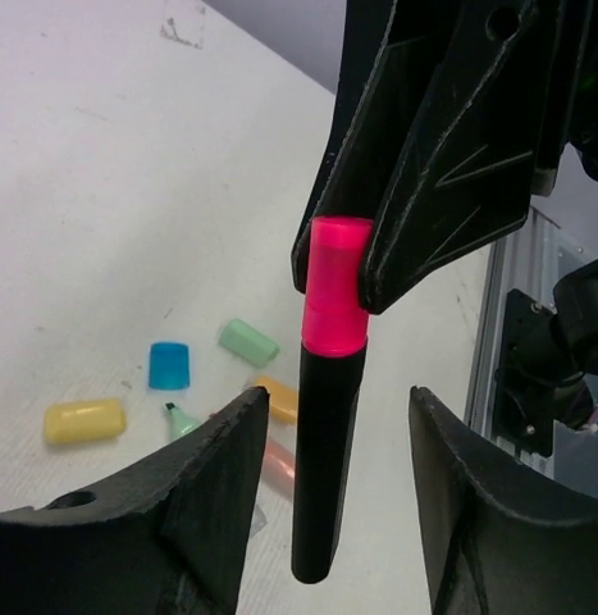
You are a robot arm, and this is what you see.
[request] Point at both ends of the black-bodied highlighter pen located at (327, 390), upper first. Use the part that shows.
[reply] (338, 216) and (315, 582)
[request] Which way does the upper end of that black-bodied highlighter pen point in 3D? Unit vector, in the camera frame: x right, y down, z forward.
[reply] x=0.05, y=-0.97, z=-0.23
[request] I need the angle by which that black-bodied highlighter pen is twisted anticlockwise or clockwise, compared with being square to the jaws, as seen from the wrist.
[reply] 5 deg clockwise.
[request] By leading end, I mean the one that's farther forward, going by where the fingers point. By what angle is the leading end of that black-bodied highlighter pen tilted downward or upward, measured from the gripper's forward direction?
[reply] 55 deg up.
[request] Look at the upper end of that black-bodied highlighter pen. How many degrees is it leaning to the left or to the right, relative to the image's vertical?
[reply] 4 deg right.
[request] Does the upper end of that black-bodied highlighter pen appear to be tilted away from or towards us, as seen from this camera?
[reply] Towards.
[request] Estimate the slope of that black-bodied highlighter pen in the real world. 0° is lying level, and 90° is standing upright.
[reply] 42 deg.
